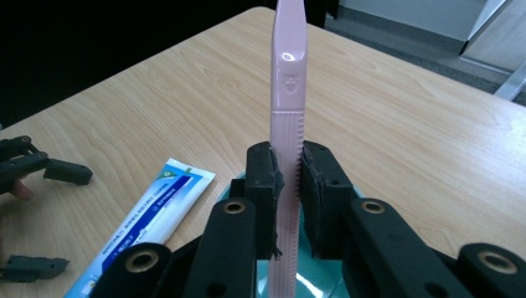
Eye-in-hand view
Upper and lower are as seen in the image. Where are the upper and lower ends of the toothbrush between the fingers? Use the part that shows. (290, 0) and (288, 297)
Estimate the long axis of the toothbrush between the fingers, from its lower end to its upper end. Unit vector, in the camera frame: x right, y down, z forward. [-0.01, -0.97, -0.23]
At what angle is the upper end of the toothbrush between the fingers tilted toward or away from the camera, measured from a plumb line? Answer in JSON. {"direction": "away", "degrees": 38}
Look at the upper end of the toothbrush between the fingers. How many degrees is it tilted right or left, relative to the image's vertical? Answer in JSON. {"direction": "none", "degrees": 0}
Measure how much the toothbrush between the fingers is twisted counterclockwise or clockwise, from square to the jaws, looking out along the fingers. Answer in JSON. {"direction": "counterclockwise", "degrees": 1}
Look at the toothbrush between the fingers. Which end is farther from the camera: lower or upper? The lower end.
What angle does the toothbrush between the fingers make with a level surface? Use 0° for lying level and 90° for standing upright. 52 degrees.
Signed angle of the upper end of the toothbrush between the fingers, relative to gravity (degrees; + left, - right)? -3
